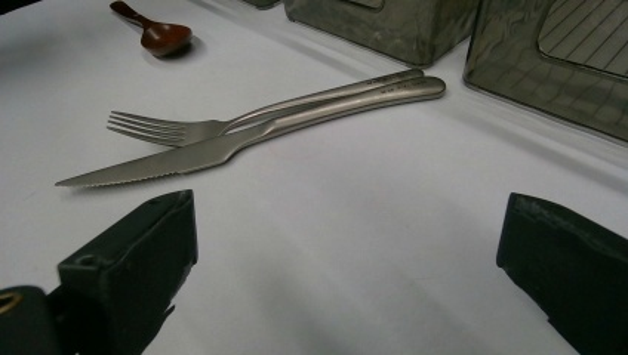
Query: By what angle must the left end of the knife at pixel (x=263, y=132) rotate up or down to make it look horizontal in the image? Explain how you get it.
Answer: Ends: left (x=60, y=196); right (x=443, y=77)
Result: turn it 17° up
